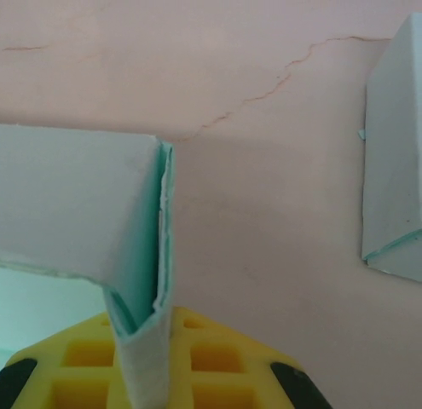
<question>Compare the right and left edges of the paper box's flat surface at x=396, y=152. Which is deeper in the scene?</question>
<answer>left</answer>
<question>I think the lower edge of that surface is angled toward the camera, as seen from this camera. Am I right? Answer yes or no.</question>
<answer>yes</answer>
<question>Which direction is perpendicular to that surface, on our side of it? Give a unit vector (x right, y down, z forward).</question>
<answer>[-0.98, -0.20, 0.02]</answer>
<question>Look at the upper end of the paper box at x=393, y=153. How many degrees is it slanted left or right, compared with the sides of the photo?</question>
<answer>right by 1°</answer>
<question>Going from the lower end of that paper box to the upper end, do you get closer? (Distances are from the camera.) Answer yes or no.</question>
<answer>no</answer>
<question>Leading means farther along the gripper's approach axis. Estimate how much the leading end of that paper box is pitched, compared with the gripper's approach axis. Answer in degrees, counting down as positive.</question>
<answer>-44</answer>
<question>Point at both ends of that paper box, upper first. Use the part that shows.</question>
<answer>x=396, y=19 and x=390, y=277</answer>
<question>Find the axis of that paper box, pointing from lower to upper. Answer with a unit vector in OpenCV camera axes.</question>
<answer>[0.19, -0.91, 0.36]</answer>
